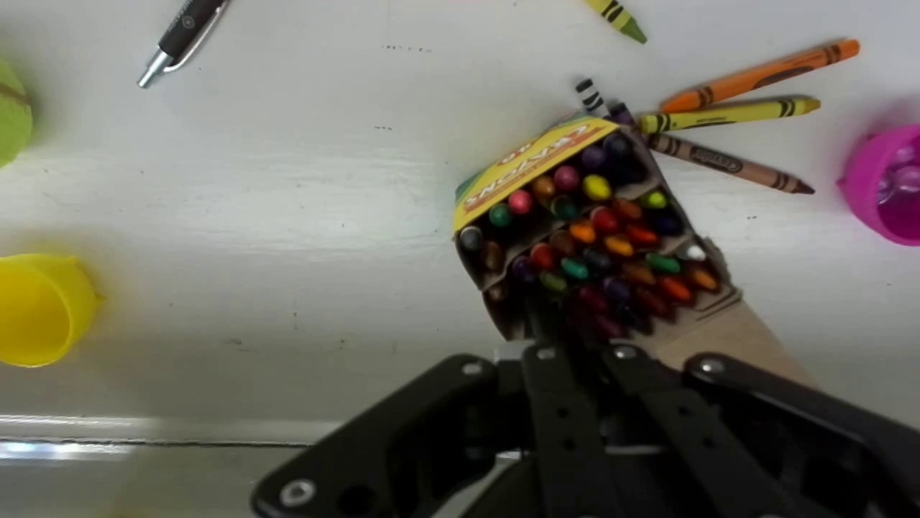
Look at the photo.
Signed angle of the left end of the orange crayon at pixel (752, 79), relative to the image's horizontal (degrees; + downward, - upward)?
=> 18
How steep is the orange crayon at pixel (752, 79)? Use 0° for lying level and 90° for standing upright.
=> 0 deg
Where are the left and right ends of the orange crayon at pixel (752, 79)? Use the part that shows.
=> (662, 109) and (859, 44)
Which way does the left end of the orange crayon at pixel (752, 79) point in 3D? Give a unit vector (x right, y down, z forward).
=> (-0.95, 0.29, 0.13)
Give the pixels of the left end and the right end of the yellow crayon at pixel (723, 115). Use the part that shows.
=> (638, 126) and (820, 103)
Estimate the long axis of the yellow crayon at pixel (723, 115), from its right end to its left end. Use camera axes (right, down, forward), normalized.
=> (-0.99, 0.12, 0.06)
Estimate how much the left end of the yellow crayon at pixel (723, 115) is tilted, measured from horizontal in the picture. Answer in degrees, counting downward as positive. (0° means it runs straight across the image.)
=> 7
